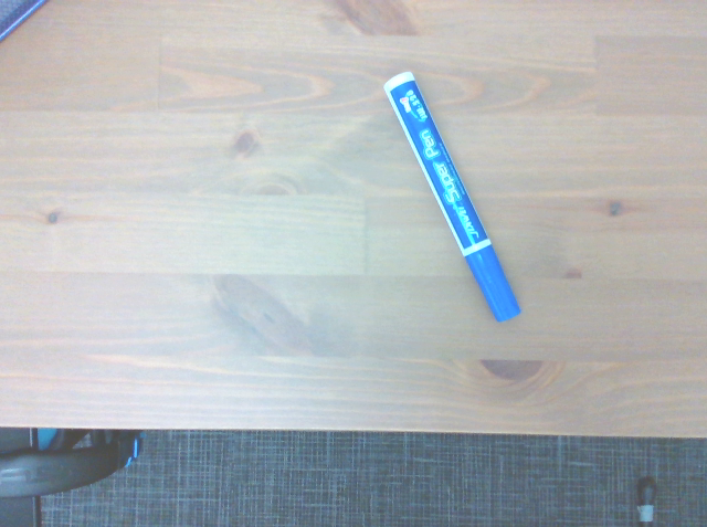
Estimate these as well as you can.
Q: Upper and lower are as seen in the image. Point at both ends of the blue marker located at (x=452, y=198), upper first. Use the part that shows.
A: (x=394, y=76) and (x=510, y=318)
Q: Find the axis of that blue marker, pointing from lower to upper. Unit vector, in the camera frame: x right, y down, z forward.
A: x=-0.43, y=-0.90, z=-0.01
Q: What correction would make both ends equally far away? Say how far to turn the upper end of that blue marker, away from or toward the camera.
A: turn it 1 degree toward the camera
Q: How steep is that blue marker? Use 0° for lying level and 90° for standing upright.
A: 3 degrees
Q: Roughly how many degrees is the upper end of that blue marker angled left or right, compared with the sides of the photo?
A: 26 degrees left
